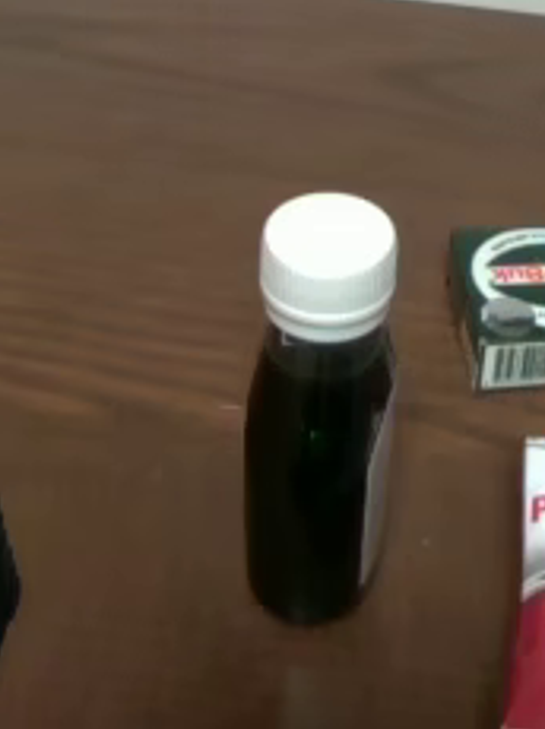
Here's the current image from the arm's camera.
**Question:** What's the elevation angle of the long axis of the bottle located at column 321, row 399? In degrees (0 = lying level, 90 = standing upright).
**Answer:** 83 degrees

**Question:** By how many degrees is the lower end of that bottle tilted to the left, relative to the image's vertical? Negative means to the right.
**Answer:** 2

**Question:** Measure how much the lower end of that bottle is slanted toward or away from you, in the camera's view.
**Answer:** Away by 40 degrees

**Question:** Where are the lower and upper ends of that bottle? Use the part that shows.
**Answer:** column 312, row 622 and column 330, row 194

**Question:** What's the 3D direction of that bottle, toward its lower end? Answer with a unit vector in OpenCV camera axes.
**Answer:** (0.00, 0.81, 0.59)

